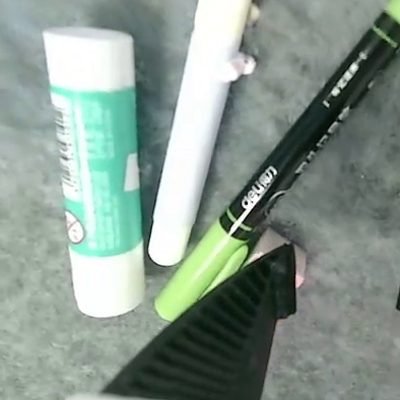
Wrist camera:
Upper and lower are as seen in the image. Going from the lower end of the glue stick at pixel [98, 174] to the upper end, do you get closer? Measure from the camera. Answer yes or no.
Yes

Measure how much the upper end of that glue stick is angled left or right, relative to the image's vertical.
4 deg left

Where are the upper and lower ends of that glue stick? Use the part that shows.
[88, 27] and [109, 317]

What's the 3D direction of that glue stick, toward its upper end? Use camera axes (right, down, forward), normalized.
[0.01, -0.91, -0.42]

